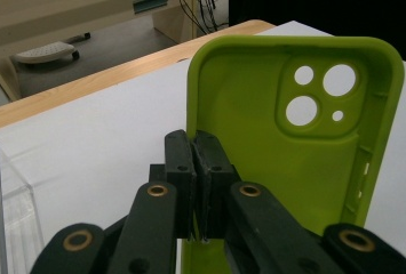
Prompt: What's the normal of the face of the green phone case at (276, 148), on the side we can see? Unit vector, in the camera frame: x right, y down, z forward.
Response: x=0.07, y=0.28, z=-0.96

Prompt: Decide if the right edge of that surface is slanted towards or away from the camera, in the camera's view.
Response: Away.

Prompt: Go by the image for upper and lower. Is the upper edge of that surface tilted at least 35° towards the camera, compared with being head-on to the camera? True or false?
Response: False.

